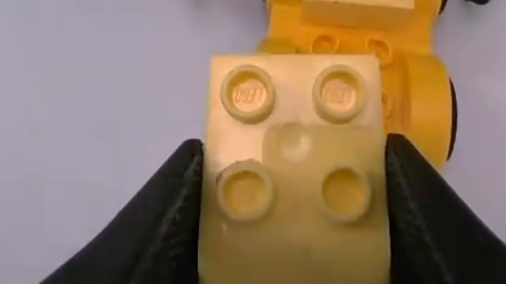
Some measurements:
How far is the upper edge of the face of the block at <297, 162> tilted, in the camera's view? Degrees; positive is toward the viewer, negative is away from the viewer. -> -3
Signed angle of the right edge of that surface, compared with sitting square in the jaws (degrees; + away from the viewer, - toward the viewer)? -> 0
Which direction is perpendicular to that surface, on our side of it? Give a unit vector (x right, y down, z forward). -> x=-0.09, y=-0.08, z=-0.99
